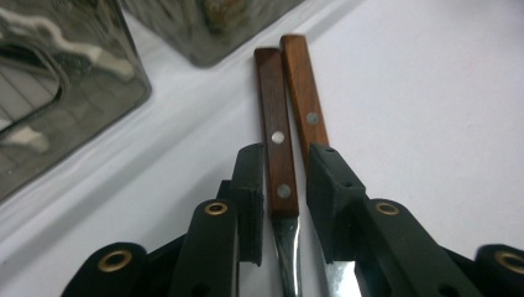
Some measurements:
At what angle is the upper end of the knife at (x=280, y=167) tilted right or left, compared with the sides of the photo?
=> Left by 6 degrees.
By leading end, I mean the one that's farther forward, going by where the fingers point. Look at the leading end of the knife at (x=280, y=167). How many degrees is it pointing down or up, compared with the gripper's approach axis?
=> Up by 51 degrees.
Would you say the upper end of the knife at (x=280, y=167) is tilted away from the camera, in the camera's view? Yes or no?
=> Yes.
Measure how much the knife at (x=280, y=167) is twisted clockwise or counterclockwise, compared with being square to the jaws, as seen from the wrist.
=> Counterclockwise by 6 degrees.
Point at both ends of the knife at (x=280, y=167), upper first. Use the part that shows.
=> (x=267, y=47) and (x=293, y=296)
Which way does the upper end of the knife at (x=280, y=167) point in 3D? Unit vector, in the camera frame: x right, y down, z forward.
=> [-0.08, -0.93, 0.37]
